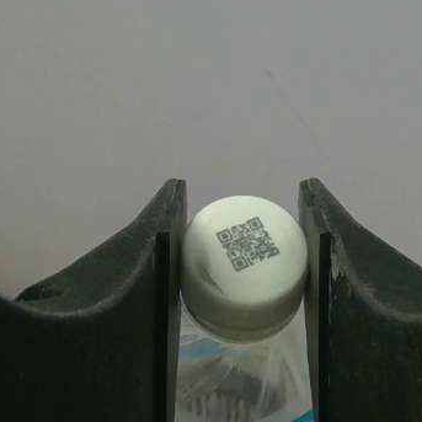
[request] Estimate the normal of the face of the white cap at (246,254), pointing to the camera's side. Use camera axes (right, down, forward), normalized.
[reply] [-0.05, -0.48, -0.88]
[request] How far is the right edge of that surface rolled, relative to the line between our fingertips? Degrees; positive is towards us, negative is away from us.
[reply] -1
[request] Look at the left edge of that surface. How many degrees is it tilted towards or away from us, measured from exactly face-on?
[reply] 0 deg.
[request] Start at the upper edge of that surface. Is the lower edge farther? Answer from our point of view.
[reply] No.
